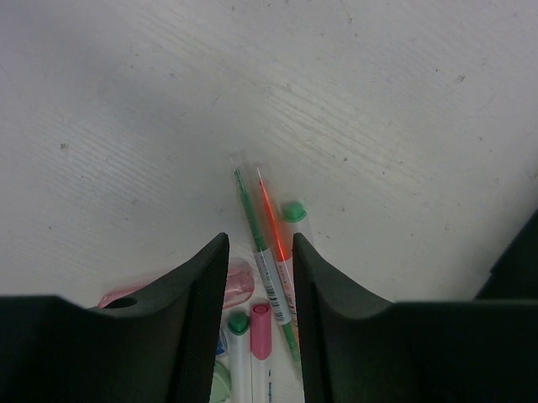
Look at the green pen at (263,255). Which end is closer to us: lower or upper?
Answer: upper
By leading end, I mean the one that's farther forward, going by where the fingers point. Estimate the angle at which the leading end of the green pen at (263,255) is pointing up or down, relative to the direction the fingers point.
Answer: 57 degrees up
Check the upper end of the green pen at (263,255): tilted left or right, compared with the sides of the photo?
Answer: left
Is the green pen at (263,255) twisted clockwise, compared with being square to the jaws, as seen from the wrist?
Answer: no
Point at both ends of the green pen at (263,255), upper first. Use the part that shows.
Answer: (232,156) and (297,362)
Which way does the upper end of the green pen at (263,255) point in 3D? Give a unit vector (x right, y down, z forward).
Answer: x=-0.28, y=-0.93, z=-0.24
